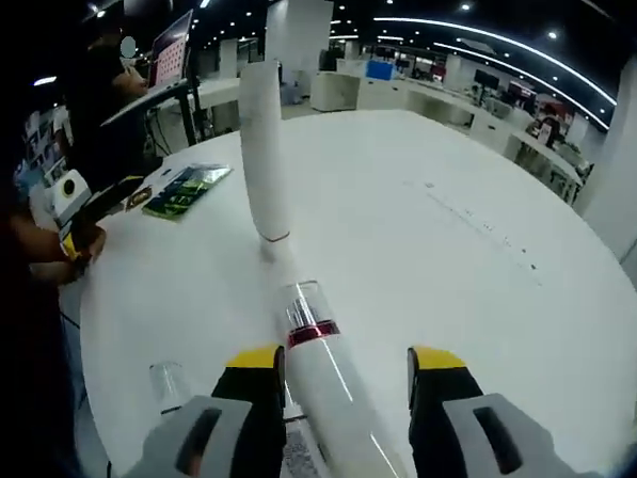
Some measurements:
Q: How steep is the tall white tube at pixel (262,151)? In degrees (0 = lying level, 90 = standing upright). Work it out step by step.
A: Ends: upper (258,62); lower (275,241)
Axis, lower to upper (right, down, forward): [-0.02, -0.76, -0.65]
Up: [0.02, -0.70, -0.72]
Result: 84°
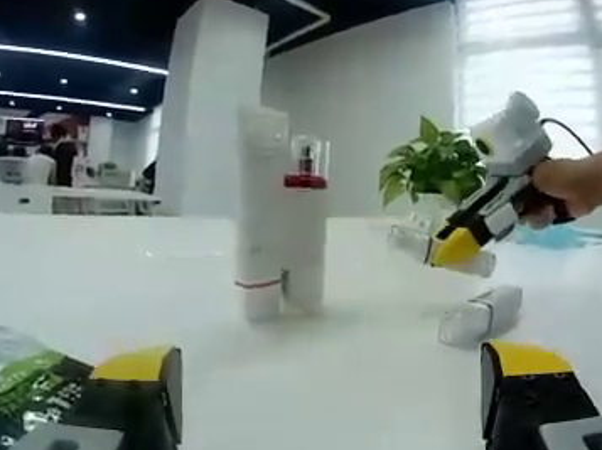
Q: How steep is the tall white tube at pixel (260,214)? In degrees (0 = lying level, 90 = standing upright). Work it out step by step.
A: Ends: upper (267,107); lower (258,321)
Axis, lower to upper (right, down, forward): [0.05, -0.99, -0.10]
Up: [0.06, -0.99, -0.10]
Result: 89°
